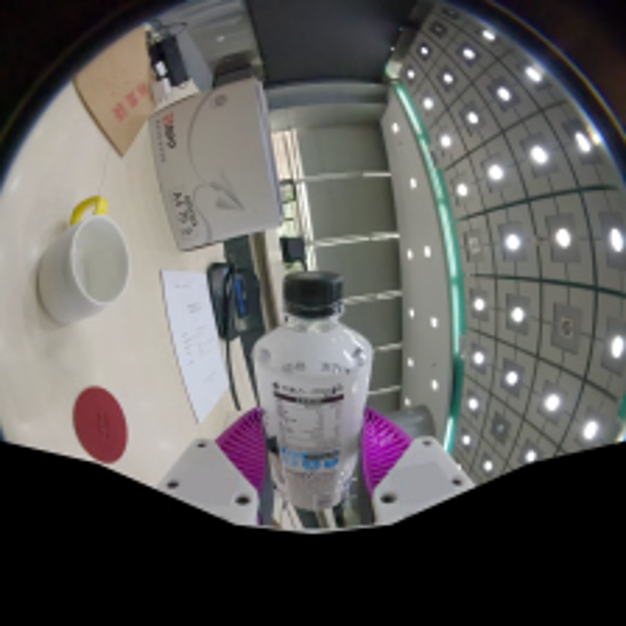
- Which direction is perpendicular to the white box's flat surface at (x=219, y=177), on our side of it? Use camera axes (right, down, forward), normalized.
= (0.08, 0.59, -0.80)
